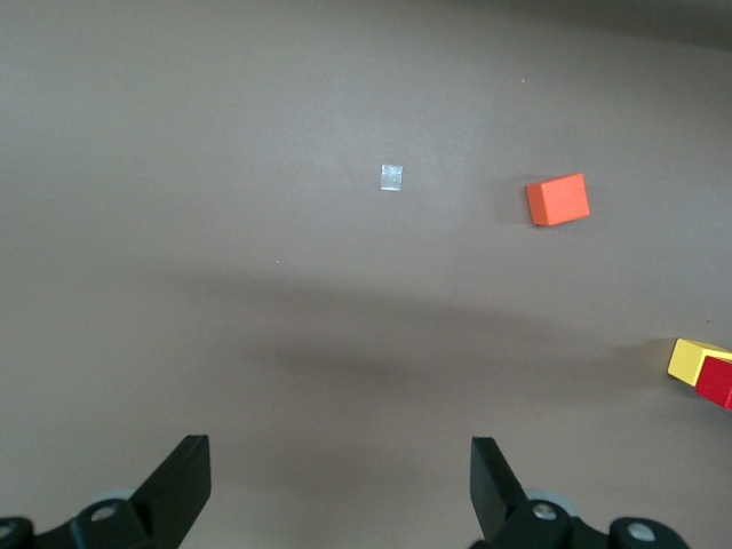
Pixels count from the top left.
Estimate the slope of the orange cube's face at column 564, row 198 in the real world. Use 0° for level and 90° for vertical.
1 degree
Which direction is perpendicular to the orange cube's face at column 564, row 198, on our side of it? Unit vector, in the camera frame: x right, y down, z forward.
(0.02, 0.16, -0.99)
